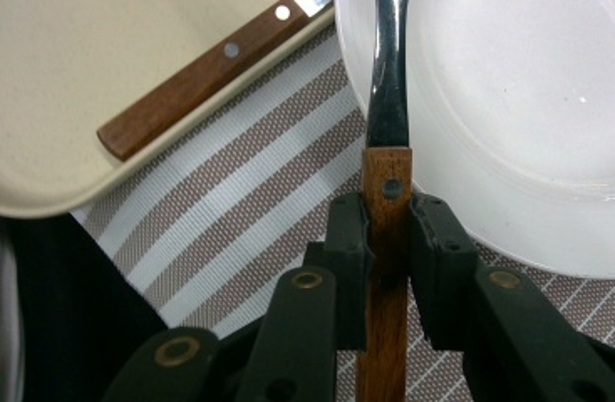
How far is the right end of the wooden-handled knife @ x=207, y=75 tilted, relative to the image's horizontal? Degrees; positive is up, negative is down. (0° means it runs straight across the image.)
36

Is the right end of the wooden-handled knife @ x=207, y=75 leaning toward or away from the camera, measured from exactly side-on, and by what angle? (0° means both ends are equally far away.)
6 degrees away

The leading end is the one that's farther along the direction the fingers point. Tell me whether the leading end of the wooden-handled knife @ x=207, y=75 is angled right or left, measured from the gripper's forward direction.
right

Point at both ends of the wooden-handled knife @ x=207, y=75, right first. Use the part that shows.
x=302, y=7 and x=107, y=149

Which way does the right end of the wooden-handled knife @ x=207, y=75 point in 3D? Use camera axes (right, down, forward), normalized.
x=0.75, y=-0.65, z=0.09

